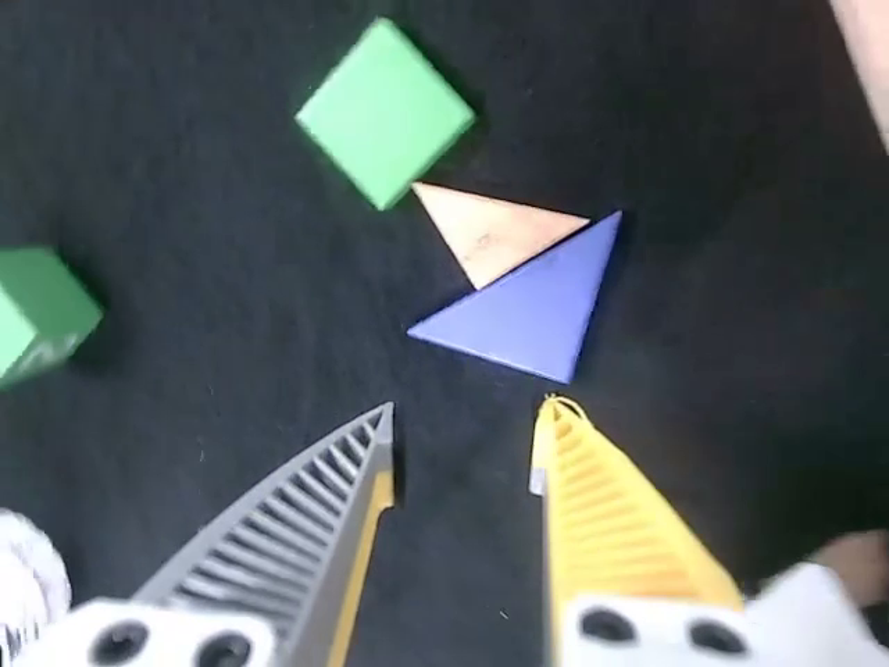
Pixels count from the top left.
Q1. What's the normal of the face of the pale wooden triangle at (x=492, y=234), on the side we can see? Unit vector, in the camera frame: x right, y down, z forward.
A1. x=-0.21, y=0.24, z=-0.95

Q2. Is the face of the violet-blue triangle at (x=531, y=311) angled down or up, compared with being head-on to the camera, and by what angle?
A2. 12° down

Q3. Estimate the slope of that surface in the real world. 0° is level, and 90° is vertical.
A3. 1°

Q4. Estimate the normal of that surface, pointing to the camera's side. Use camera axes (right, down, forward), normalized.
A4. x=-0.23, y=0.24, z=-0.94

